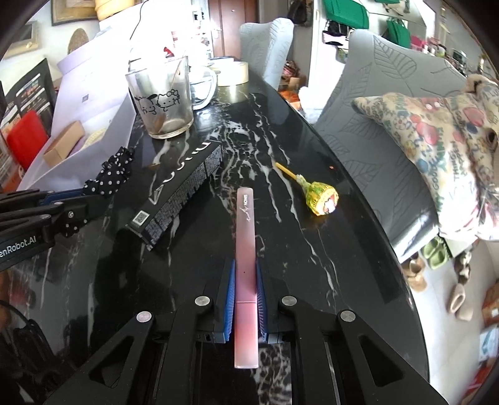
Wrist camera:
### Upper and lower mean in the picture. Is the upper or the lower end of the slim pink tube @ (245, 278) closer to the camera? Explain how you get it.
Ends: upper (244, 187); lower (245, 368)
Axis, lower to upper (right, down, forward): [-0.02, -0.78, 0.62]
Result: the lower end

